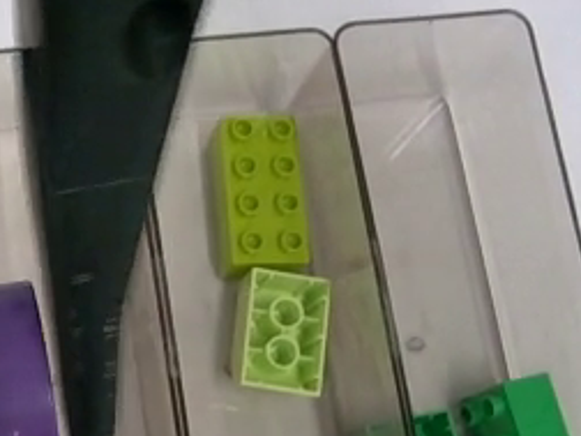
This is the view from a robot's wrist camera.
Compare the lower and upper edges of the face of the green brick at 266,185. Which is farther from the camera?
The upper edge

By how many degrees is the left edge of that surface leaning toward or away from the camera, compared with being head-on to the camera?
20 deg toward the camera

